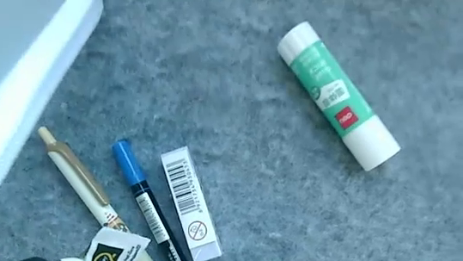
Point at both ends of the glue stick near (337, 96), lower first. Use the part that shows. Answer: (382, 163) and (291, 29)
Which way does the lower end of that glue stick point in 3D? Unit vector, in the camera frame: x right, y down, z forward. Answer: x=0.54, y=0.82, z=-0.19
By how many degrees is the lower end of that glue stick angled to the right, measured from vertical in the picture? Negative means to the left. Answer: 34
